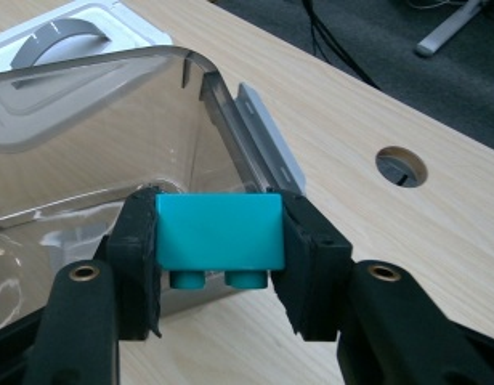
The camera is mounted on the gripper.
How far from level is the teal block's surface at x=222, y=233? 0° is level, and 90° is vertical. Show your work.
Normal (right, down, forward): (0.15, -0.18, -0.97)
Up: (0.17, -0.51, -0.84)
Result: 21 degrees.

